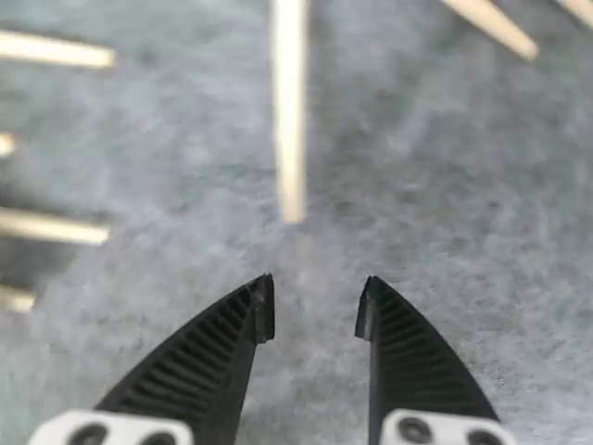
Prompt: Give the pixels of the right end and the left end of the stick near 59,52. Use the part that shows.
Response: 114,61 and 0,44

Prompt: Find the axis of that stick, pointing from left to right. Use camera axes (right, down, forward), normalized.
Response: x=0.99, y=0.16, z=0.00

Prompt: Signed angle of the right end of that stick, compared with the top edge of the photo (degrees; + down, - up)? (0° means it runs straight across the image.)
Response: 9

